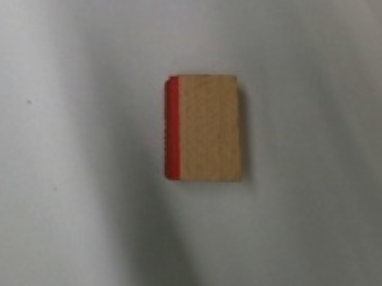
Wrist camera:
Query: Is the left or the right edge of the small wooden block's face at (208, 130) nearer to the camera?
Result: left
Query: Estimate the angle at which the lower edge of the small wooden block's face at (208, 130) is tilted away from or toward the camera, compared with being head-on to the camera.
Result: 5° toward
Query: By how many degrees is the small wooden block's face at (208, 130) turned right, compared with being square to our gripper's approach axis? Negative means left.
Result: -1
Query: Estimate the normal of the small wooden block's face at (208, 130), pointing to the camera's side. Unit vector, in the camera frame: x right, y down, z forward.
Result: x=0.10, y=-0.05, z=-0.99
